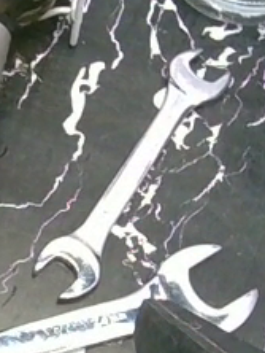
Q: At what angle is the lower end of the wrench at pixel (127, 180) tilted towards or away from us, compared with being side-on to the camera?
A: 30 degrees towards
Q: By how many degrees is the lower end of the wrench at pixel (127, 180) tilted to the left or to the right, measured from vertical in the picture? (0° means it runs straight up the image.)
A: 34 degrees left
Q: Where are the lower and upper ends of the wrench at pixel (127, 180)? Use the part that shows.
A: (50, 294) and (208, 58)
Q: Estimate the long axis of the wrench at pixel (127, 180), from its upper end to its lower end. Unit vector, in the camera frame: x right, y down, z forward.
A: [-0.47, 0.73, -0.49]
